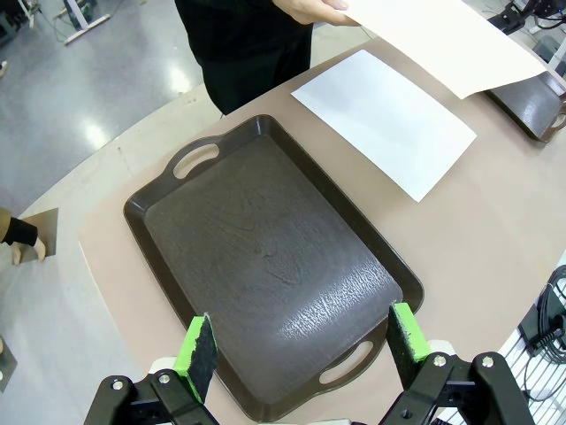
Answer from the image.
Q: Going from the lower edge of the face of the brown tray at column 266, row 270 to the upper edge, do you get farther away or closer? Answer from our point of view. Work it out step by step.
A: Normal (right, down, forward): x=-0.04, y=-0.38, z=-0.93
Result: Farther away
